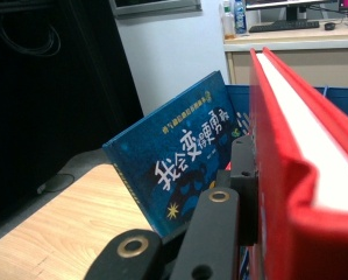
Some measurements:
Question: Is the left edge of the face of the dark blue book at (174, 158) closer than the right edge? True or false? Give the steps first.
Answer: Normal (right, down, forward): [0.72, -0.07, -0.69]
Result: true

